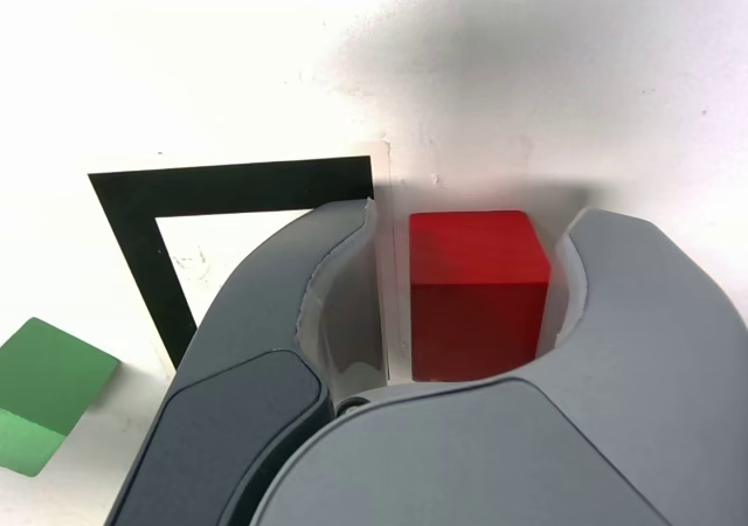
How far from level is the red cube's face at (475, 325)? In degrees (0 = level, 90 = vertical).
6 degrees
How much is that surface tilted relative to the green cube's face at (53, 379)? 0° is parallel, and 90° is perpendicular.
89 degrees
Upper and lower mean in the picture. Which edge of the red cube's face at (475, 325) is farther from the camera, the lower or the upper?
The lower edge
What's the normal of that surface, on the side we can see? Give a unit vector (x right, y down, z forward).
x=-0.09, y=0.50, z=-0.86
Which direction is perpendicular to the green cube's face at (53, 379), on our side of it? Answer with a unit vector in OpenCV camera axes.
x=0.64, y=-0.62, z=-0.45
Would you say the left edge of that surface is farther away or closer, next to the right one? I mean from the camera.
Closer
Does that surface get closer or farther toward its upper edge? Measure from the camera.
Farther
